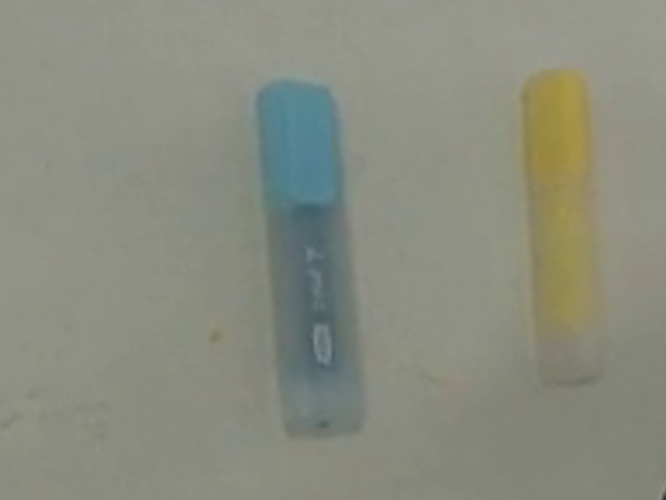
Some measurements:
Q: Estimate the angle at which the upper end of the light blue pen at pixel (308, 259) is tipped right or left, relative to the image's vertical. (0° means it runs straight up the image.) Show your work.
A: Ends: upper (293, 80); lower (324, 435)
Result: 5° left
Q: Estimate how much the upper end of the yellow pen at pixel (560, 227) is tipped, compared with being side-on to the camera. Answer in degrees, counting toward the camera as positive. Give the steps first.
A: Ends: upper (551, 70); lower (570, 382)
Axis, lower to upper (right, down, forward): (-0.02, -0.97, 0.23)
Result: -14
